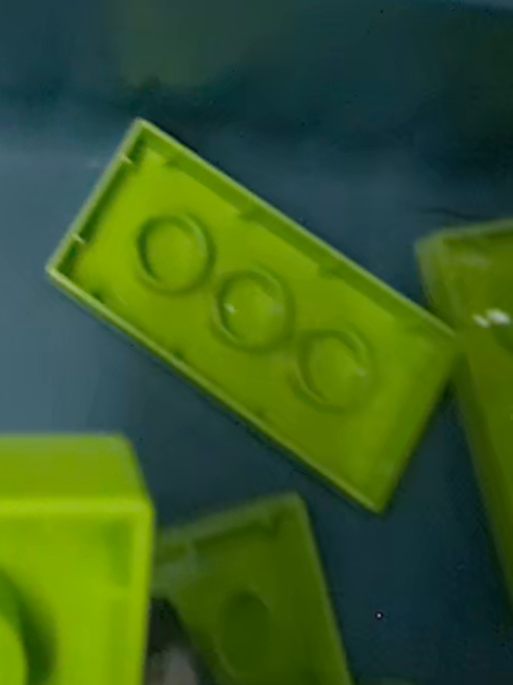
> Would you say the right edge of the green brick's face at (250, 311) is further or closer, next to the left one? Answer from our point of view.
further
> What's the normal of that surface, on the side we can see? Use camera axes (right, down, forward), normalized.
[0.24, -0.05, -0.97]
